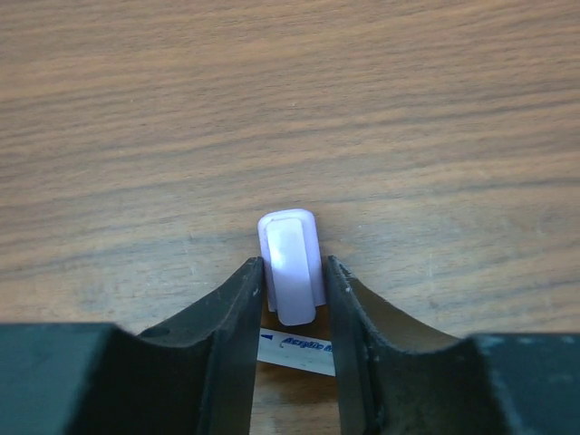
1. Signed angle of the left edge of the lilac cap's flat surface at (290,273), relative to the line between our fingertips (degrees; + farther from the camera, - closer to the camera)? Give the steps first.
Normal (right, down, forward): x=0.02, y=-0.01, z=-1.00
Line between the fingertips: x=1.00, y=0.00, z=-0.02
Result: -3
